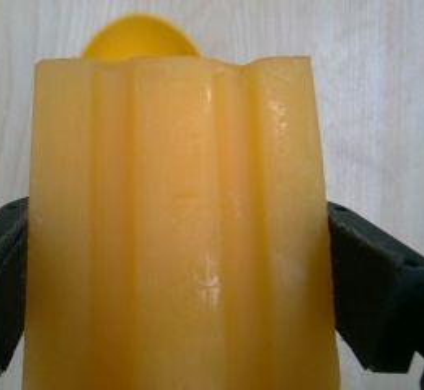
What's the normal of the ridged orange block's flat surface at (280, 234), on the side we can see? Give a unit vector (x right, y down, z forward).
[0.19, -0.11, -0.98]
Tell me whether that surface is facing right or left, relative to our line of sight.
Right
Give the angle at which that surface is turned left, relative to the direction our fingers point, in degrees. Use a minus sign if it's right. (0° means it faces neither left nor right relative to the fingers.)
1
